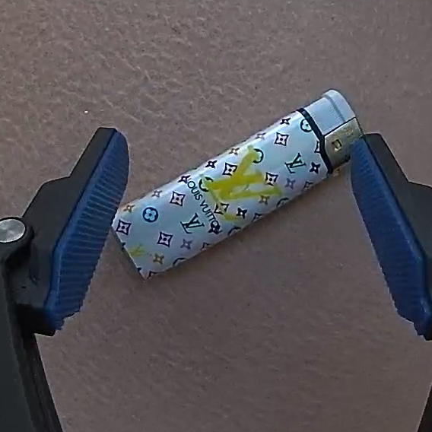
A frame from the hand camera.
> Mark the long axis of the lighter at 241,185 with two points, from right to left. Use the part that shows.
354,112 and 124,250
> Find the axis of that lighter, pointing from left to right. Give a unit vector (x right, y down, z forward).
[0.86, -0.52, 0.01]
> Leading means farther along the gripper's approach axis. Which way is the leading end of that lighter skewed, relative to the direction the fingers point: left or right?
right
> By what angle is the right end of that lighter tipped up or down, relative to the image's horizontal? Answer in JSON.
{"direction": "up", "degrees": 31}
